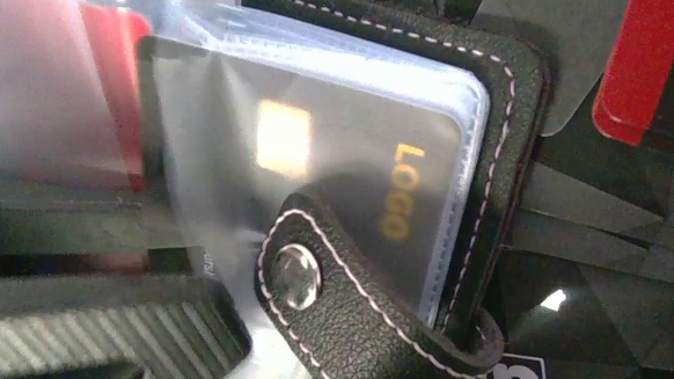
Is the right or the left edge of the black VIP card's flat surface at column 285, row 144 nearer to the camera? Right
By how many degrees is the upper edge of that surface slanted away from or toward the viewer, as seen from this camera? Toward by 13 degrees
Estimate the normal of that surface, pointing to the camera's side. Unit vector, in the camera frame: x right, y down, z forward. (-0.62, 0.23, -0.75)
